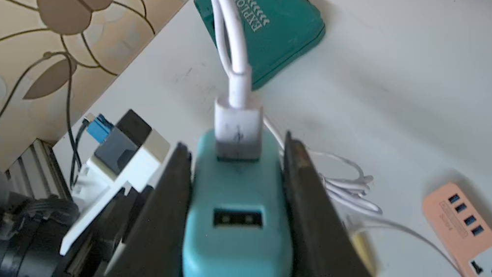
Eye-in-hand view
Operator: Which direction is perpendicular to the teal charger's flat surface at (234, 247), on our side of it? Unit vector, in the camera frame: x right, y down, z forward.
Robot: x=0.06, y=-0.71, z=-0.70
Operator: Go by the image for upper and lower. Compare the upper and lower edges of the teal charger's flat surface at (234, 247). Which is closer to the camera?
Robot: Lower.
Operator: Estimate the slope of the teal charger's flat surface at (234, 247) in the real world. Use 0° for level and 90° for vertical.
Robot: 34 degrees.
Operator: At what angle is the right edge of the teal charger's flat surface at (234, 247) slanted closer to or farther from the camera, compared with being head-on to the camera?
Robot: 3 degrees farther.
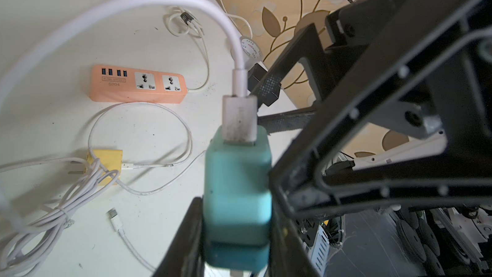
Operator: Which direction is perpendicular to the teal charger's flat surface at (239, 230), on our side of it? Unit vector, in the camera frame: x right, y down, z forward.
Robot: x=0.01, y=0.24, z=-0.97
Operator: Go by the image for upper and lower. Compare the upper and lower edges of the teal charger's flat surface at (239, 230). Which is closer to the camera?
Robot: Upper.
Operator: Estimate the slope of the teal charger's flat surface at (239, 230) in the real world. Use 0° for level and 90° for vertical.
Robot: 54 degrees.
